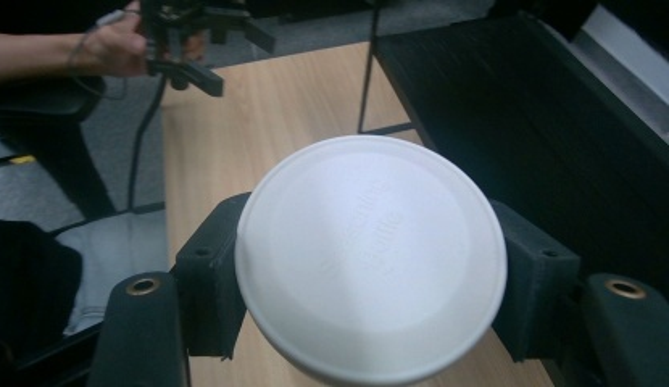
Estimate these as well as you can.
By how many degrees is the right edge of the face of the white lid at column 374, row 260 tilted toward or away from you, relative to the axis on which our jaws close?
3° toward
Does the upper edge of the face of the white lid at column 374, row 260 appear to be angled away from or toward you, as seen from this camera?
away
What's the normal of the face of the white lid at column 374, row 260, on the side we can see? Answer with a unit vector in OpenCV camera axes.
x=-0.03, y=-0.55, z=-0.84
